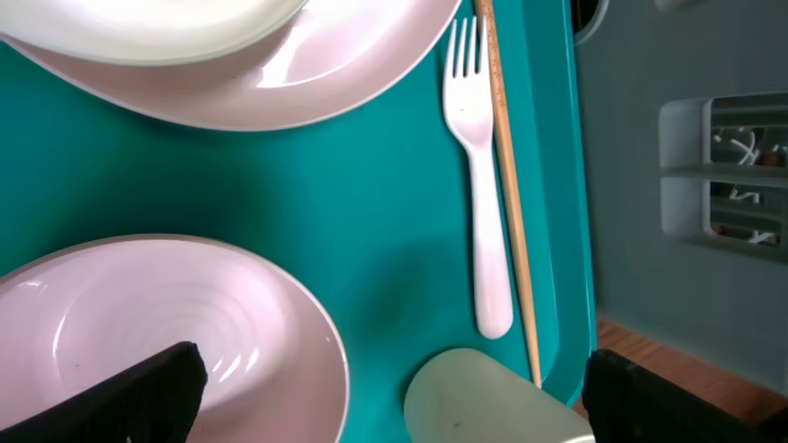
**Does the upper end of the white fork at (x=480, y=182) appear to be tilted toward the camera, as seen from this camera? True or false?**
True.

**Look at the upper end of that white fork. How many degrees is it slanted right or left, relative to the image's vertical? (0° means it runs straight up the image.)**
7 degrees left.

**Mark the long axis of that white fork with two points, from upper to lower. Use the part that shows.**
(x=459, y=19) and (x=500, y=337)

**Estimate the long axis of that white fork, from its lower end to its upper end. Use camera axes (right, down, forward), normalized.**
(-0.18, -0.95, -0.26)

